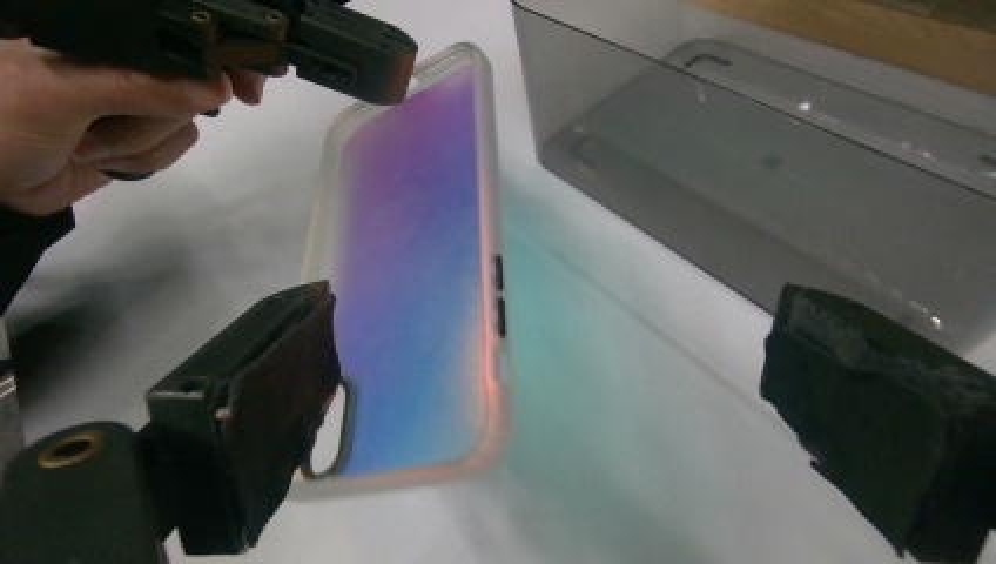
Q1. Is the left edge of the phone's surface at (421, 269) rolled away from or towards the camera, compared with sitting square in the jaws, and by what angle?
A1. Away from the camera by 33°

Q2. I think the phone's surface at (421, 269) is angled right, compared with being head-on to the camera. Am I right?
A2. No

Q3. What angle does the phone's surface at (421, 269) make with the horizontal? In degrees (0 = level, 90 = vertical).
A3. 23°

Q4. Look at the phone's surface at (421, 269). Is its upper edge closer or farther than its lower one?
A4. Farther

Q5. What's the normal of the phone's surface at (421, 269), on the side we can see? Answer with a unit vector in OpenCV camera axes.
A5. [-0.54, -0.42, -0.73]

